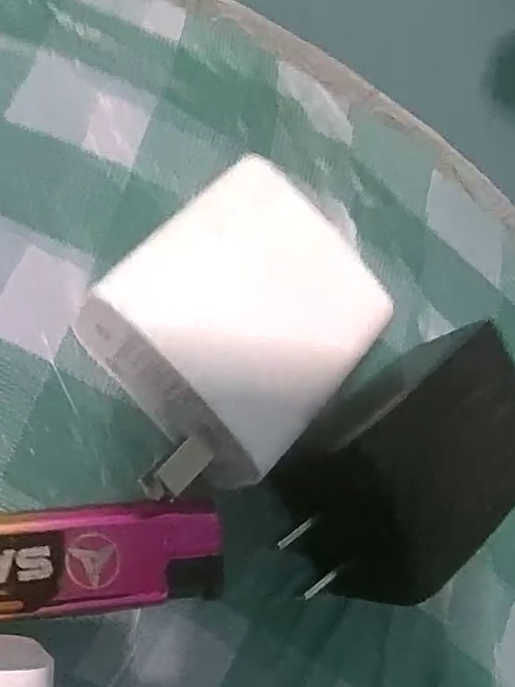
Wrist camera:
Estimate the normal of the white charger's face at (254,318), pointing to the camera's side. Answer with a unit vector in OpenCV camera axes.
(0.44, -0.29, -0.85)

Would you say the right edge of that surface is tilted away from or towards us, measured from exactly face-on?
Away from us.

